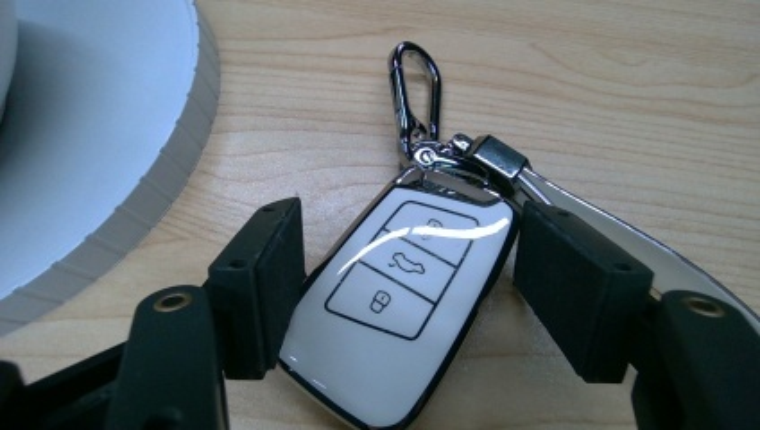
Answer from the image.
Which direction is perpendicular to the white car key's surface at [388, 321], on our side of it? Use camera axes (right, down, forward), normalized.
x=-0.06, y=-0.36, z=-0.93
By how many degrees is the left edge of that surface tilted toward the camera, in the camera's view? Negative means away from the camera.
-2
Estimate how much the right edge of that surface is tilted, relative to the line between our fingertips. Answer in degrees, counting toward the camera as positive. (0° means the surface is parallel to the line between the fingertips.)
4
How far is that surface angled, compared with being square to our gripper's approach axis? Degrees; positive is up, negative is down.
39
